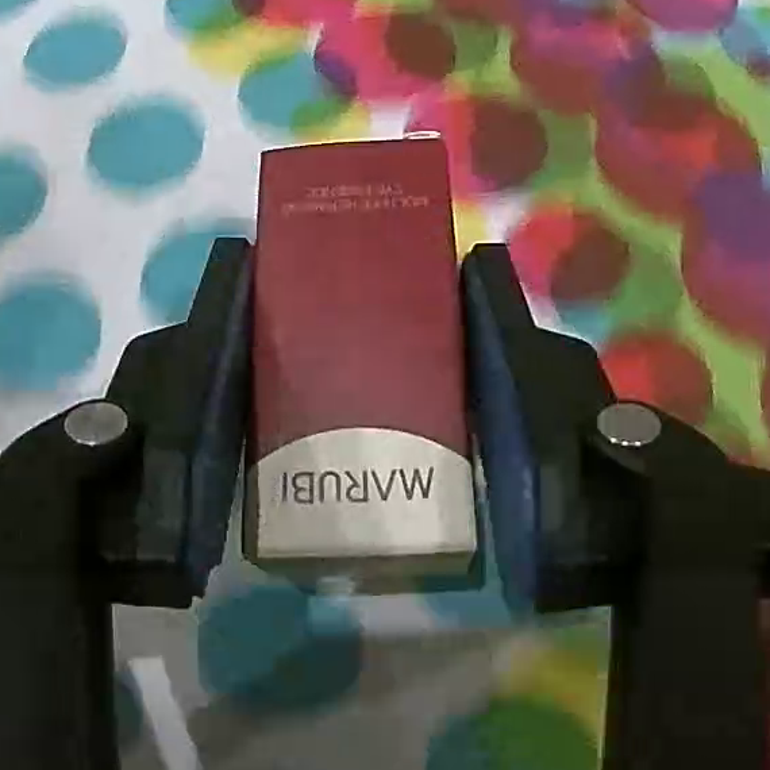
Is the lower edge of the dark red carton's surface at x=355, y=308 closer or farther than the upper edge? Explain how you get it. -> Normal (right, down, forward): [0.05, -0.41, -0.91]
Result: closer
